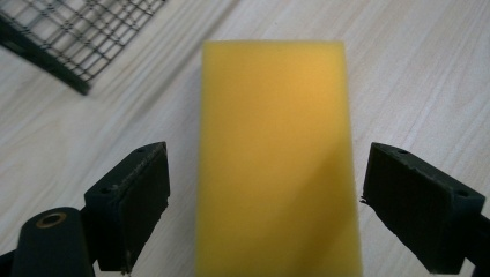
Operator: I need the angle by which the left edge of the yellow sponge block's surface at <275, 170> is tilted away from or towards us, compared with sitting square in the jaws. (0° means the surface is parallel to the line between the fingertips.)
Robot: 0 degrees.
